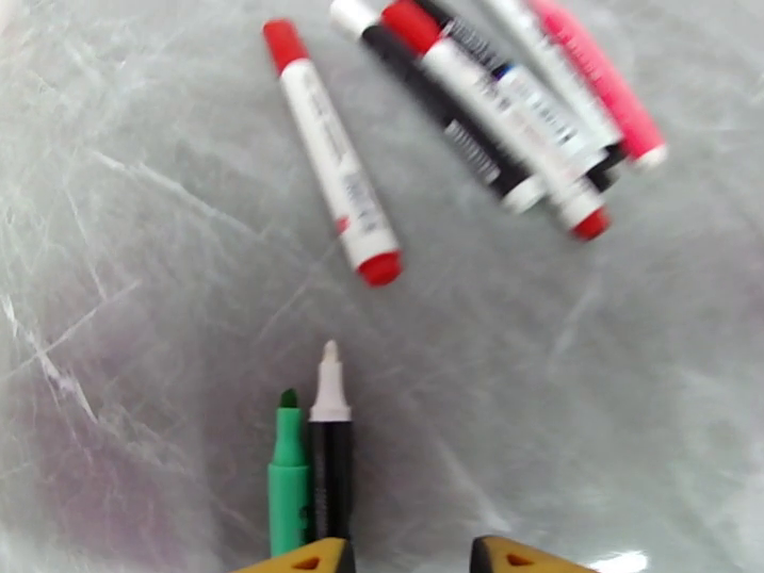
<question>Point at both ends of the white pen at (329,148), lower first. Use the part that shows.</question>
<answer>(387,284) and (274,18)</answer>
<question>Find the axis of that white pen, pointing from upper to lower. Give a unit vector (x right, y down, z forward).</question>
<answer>(0.38, 0.89, -0.26)</answer>
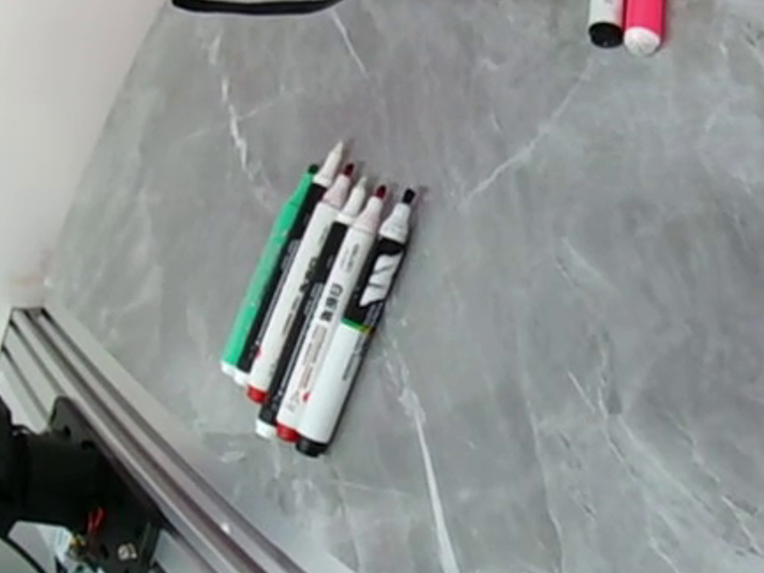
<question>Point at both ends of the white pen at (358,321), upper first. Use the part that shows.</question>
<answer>(413,190) and (305,454)</answer>
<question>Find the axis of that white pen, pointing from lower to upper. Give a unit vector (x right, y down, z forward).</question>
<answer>(0.38, -0.92, -0.02)</answer>
